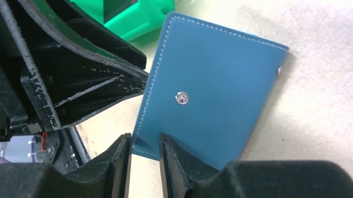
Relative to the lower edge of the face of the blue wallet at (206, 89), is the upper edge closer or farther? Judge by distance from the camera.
Closer.

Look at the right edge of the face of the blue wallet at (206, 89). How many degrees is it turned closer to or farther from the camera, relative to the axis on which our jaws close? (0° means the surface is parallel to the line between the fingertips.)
4° closer to the camera.

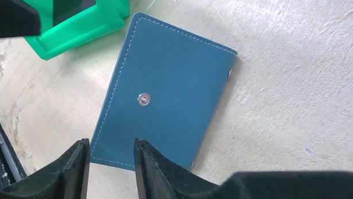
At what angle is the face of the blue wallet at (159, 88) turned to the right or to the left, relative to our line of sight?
21° to the right.

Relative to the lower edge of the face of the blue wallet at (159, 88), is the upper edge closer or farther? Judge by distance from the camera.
Closer.

